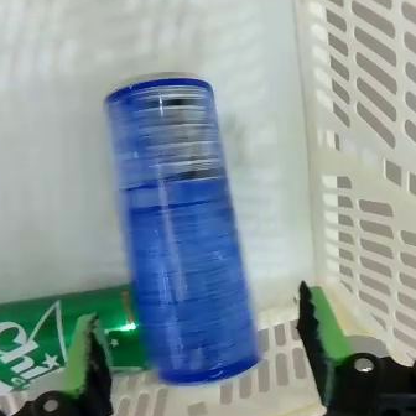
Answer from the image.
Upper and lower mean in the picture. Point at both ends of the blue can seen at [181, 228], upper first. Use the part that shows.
[156, 75] and [209, 381]

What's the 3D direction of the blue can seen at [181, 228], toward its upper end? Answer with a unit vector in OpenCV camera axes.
(-0.16, -0.98, -0.09)

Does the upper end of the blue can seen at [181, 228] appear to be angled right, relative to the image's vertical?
No

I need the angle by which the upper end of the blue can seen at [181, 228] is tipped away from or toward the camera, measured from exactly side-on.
8 deg toward

